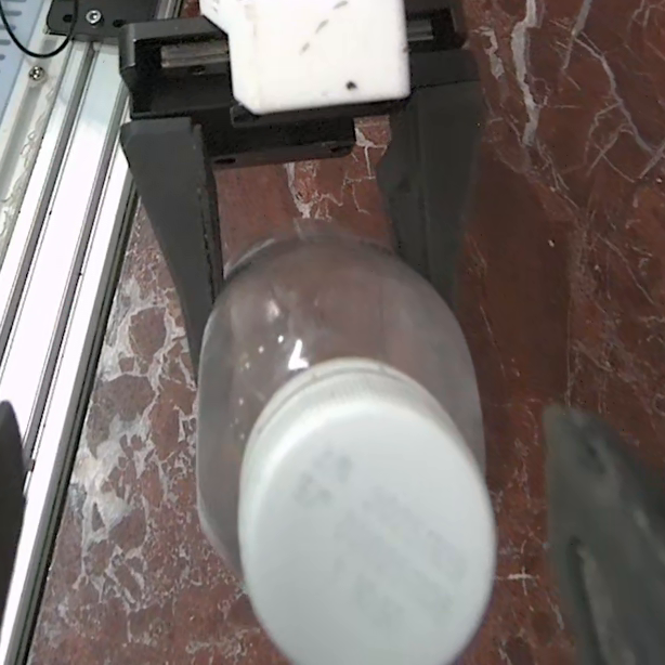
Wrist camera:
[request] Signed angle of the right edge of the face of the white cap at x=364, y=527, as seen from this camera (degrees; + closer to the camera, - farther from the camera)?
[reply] -6
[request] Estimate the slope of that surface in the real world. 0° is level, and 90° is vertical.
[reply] 24 deg
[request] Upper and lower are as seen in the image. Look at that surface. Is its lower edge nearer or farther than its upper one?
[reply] farther
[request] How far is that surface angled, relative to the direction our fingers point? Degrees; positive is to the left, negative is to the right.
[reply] 1
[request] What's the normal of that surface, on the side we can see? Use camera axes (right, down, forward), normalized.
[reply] [0.06, 0.20, -0.98]
